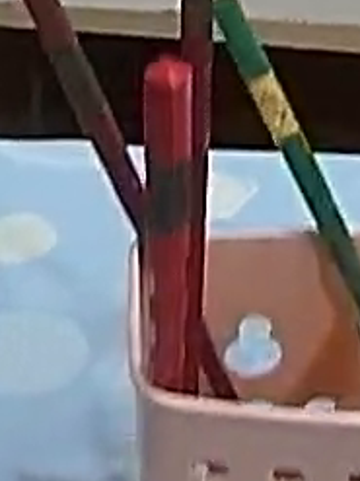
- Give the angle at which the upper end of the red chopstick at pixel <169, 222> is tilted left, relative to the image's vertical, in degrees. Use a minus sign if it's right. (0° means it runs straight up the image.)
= 1
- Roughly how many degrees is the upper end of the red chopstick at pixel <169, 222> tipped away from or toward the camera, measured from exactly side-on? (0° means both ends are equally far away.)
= Toward the camera by 47°
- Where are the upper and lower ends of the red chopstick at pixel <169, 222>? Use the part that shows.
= <166, 53> and <171, 390>
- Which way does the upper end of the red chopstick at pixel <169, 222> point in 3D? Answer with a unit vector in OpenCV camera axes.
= [0.00, -0.68, -0.73]
